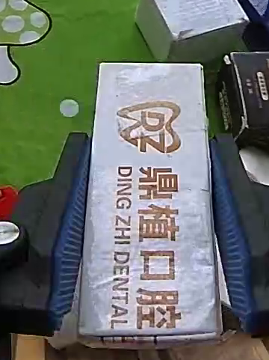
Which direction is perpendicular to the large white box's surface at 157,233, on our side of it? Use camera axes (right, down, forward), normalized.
[-0.03, -0.39, -0.92]
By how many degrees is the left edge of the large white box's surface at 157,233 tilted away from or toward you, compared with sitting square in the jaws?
1° away from me
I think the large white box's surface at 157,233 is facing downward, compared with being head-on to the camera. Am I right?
No
